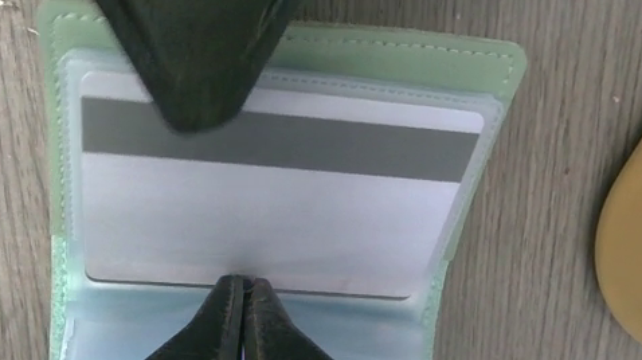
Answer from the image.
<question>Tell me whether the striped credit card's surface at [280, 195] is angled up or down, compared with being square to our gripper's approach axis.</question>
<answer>Up</answer>
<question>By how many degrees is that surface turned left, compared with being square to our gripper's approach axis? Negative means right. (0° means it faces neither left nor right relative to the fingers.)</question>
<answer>-8</answer>
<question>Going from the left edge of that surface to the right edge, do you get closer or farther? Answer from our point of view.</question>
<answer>Farther</answer>
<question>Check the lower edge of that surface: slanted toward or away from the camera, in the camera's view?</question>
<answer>Away from the camera</answer>
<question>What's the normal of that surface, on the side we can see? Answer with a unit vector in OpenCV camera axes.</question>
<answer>[0.23, 0.21, -0.95]</answer>
